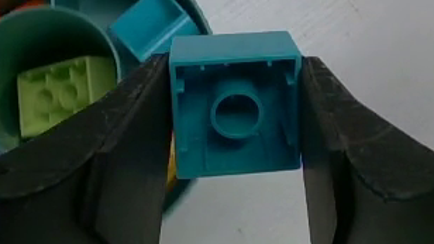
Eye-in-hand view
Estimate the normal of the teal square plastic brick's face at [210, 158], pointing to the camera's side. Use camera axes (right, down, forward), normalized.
x=0.03, y=0.12, z=-0.99
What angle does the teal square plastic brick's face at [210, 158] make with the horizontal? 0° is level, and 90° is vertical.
13 degrees
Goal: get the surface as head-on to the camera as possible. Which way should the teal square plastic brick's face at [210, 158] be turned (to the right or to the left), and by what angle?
Turn it left by 1 degree
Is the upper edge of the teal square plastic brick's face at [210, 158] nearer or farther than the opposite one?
Nearer
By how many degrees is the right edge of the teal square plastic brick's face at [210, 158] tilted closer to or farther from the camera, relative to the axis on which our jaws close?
Farther by 6 degrees
